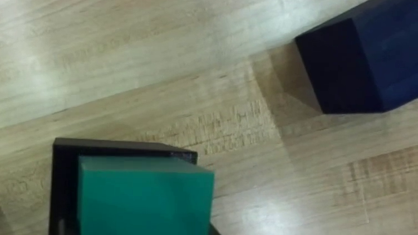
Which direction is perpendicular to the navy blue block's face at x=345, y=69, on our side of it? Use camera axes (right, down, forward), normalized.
x=-0.87, y=0.42, z=-0.27
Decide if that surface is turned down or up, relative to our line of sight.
Down.
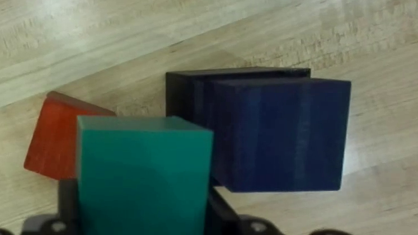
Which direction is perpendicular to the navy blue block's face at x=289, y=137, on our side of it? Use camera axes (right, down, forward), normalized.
x=0.25, y=0.14, z=-0.96
